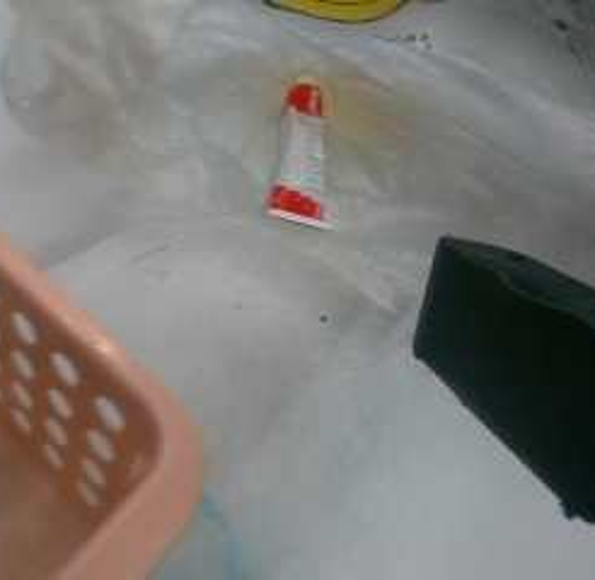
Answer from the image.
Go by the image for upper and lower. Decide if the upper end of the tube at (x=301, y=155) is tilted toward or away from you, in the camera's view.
away
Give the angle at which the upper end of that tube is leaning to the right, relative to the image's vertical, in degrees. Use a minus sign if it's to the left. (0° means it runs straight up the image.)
4
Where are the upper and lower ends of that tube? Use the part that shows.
(x=306, y=78) and (x=296, y=228)
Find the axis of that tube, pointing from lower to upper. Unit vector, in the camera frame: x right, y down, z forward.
x=0.05, y=-0.79, z=0.61
